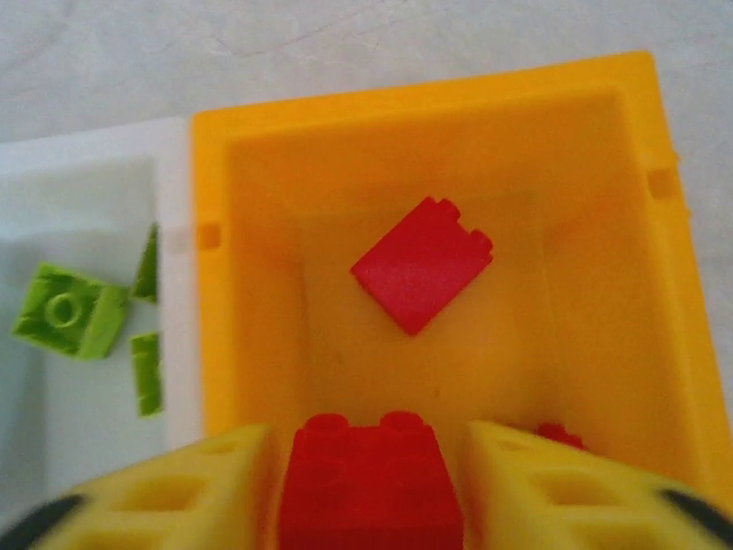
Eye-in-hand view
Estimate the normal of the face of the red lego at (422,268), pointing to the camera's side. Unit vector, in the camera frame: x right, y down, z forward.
[-0.07, -0.12, -0.99]
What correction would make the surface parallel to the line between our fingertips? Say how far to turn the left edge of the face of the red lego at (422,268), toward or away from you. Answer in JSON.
{"turn": "toward", "degrees": 4}
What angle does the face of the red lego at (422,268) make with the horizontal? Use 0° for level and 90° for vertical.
2 degrees
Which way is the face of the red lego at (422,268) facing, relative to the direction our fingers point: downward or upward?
Up
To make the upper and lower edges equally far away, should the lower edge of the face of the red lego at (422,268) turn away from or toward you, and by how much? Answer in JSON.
{"turn": "away", "degrees": 7}
